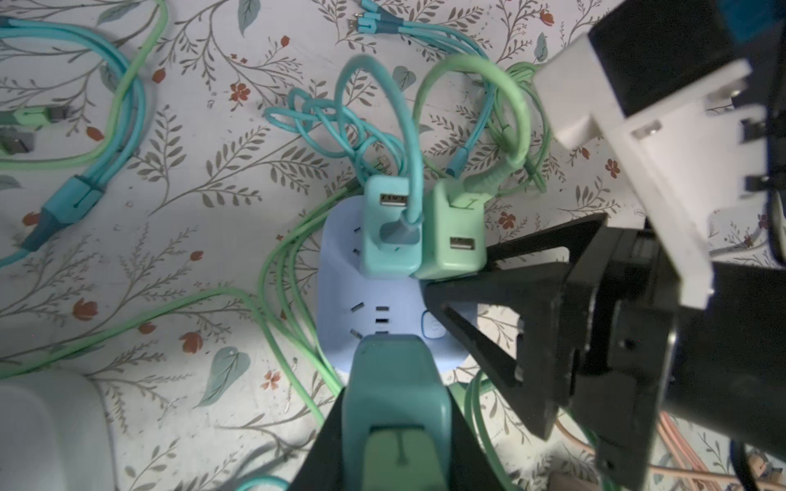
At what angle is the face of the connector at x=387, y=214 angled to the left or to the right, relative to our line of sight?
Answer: 7° to the right
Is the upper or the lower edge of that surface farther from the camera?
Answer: the upper edge
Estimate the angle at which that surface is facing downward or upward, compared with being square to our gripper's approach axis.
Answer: 36° upward
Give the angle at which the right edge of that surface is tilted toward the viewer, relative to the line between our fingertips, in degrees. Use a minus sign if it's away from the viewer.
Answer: -7
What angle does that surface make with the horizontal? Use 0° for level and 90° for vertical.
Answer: 6°
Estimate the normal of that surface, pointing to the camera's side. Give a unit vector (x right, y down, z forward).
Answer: [0.14, -0.17, -0.98]
